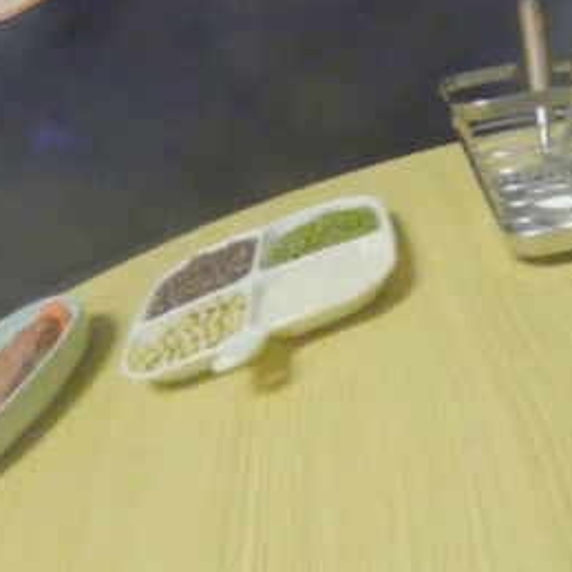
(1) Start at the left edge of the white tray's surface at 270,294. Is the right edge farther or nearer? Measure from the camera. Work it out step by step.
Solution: Normal (right, down, forward): x=-0.43, y=-0.80, z=-0.41
Result: nearer
